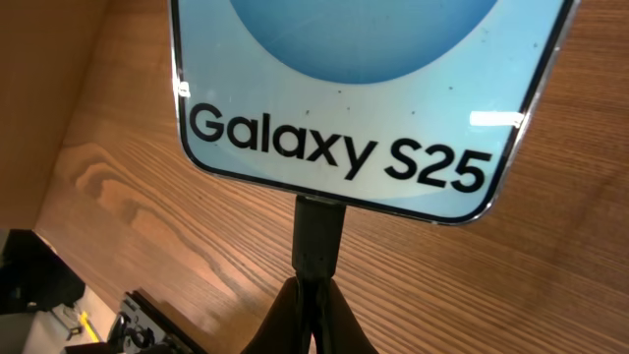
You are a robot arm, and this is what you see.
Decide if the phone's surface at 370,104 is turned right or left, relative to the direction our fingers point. Left.
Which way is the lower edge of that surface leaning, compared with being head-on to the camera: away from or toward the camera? Away.
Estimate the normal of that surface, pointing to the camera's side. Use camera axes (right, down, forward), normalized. (-0.25, 0.35, -0.90)
